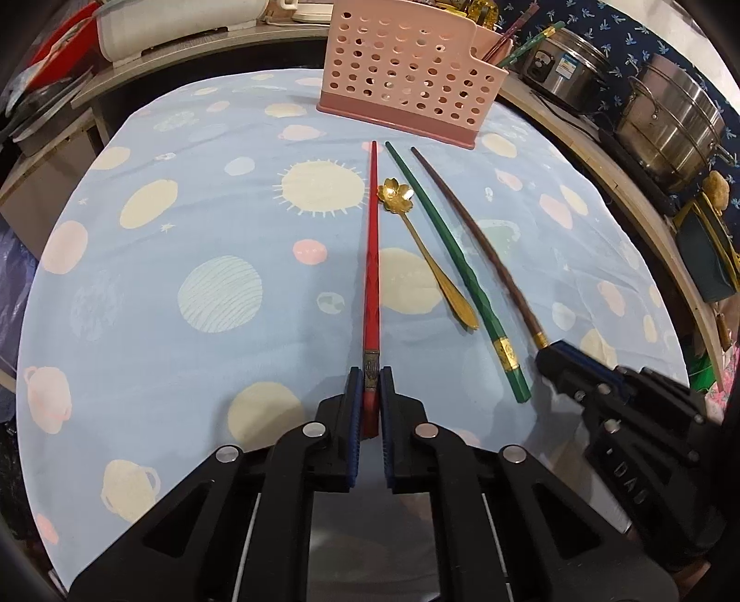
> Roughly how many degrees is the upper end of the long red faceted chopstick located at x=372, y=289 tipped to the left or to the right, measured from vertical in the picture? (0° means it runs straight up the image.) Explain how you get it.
Ends: upper x=374, y=141; lower x=369, y=438
Result: 1° to the right
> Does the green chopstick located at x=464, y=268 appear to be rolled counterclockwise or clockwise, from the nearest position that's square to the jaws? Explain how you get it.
Ends: upper x=386, y=142; lower x=525, y=402
Axis, lower to upper (right, down, forward): (-0.29, -0.85, 0.44)
Fingers: (-0.01, -0.27, 0.96)
Result: counterclockwise
